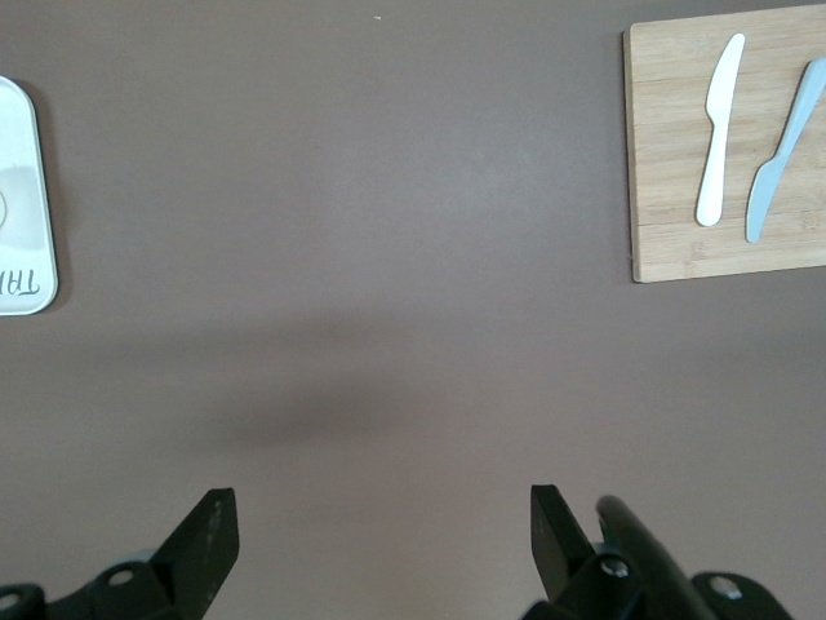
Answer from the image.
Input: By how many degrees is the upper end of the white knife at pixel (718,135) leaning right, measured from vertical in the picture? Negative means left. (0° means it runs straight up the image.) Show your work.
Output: Ends: upper (728,35); lower (709,225)
Result: 6
